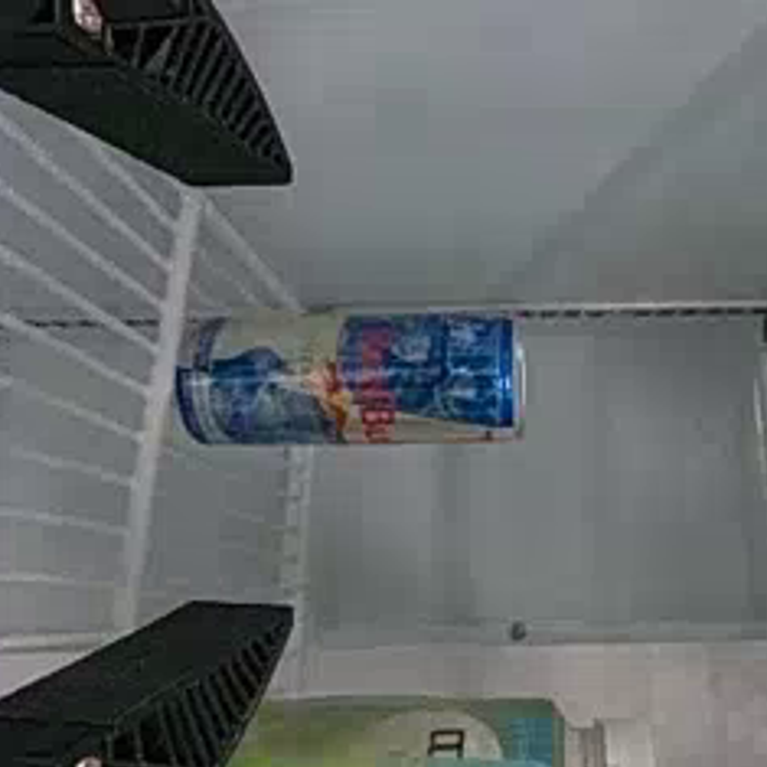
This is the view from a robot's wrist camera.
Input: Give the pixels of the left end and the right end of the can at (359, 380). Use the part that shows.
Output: (178, 380) and (521, 381)
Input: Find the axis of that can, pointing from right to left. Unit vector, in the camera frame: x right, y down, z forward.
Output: [-0.97, 0.00, 0.25]
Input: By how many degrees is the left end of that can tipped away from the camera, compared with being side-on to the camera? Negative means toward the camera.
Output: 17
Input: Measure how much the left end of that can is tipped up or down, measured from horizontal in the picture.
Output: 0°.
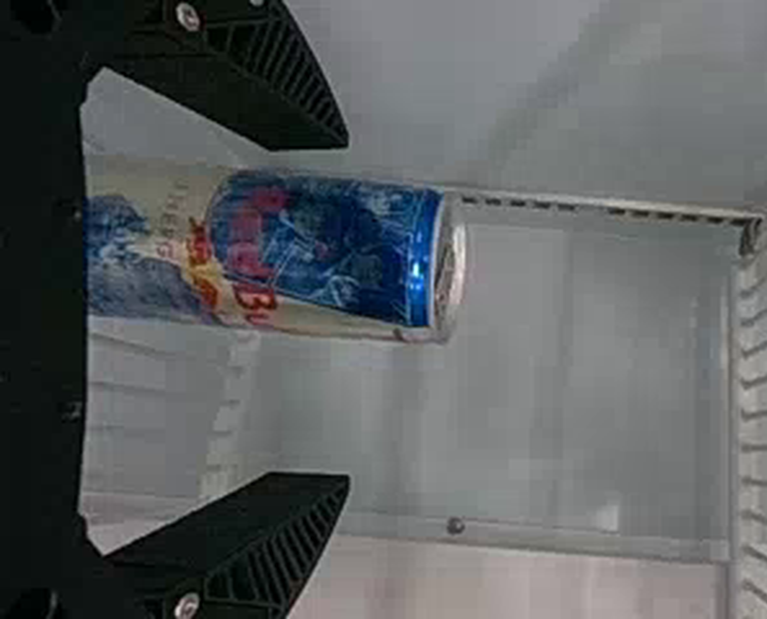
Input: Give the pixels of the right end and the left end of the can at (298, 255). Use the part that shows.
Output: (464, 272) and (86, 232)
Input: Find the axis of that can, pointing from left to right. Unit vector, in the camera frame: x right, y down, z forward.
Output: [0.95, 0.11, -0.28]
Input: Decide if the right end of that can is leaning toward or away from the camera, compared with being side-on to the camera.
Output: Toward.
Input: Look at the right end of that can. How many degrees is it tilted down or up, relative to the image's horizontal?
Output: Down by 6°.
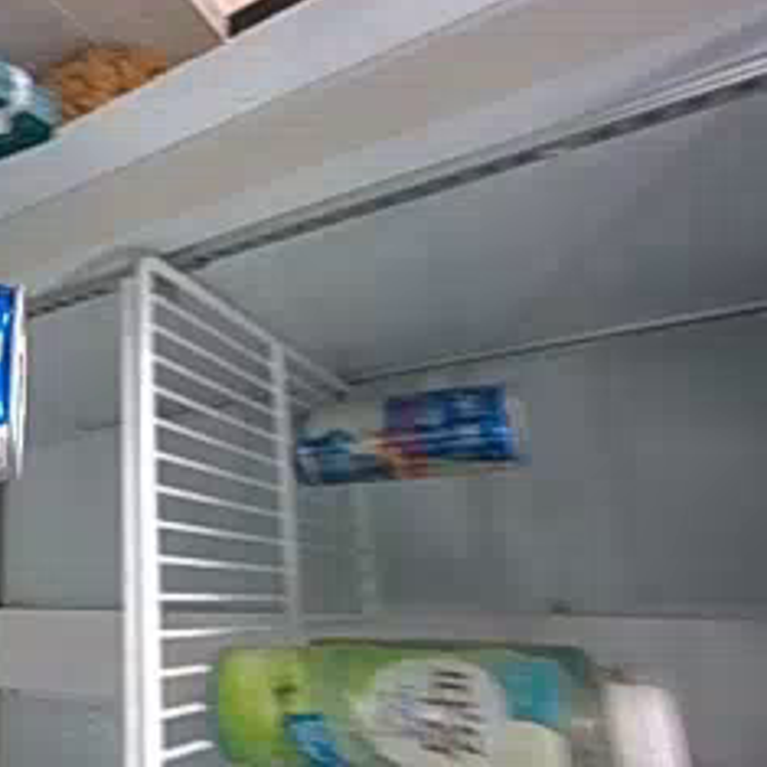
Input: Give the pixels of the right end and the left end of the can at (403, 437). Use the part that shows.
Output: (524, 423) and (294, 451)
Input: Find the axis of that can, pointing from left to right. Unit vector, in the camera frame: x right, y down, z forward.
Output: [0.95, -0.17, -0.24]
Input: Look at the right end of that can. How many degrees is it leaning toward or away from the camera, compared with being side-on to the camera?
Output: Toward by 14°.
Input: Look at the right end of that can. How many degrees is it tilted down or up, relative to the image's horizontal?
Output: Up by 7°.
